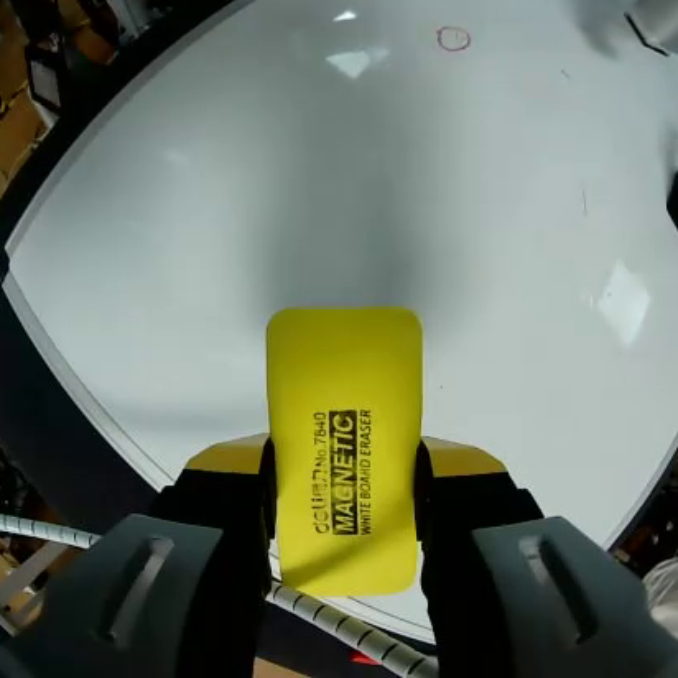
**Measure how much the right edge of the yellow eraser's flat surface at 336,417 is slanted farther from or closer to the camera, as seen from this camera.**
farther from the camera by 1 degree

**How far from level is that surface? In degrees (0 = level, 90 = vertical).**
12 degrees

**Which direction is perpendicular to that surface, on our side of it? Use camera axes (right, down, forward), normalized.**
x=0.02, y=-0.13, z=-0.99

